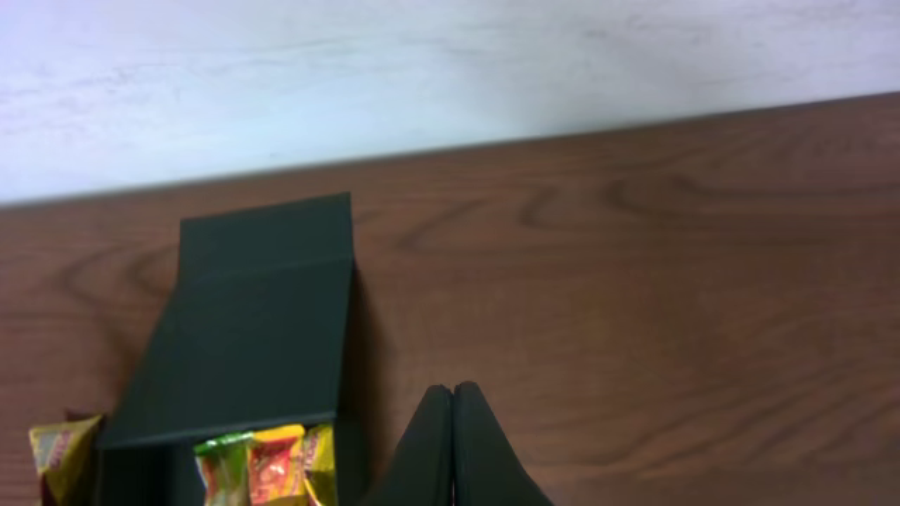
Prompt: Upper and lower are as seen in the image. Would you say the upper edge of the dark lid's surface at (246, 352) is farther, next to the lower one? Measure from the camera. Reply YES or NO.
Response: YES

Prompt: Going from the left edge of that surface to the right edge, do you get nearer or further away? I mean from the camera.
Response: Nearer.

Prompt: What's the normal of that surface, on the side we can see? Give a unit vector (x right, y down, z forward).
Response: [-0.14, -0.71, -0.69]

